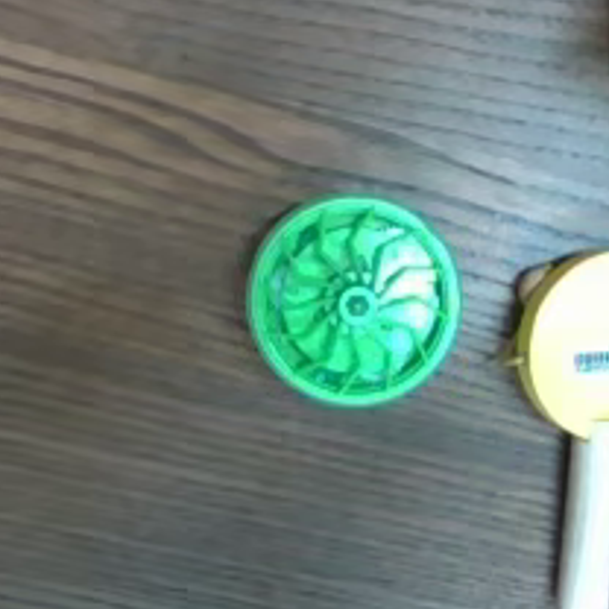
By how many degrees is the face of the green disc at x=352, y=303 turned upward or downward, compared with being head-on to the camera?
3° downward
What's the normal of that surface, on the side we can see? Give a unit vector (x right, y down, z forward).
(-0.02, 0.06, -1.00)
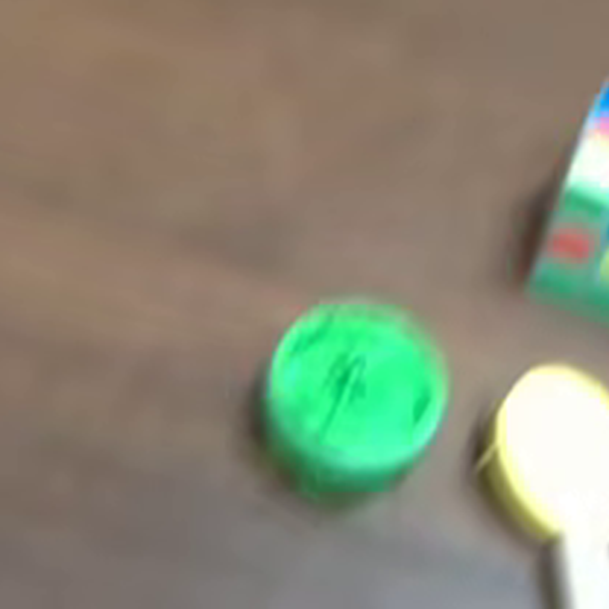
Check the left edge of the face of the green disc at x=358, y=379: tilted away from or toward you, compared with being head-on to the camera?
Toward me
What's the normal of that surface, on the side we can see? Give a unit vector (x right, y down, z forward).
(0.17, -0.60, -0.78)
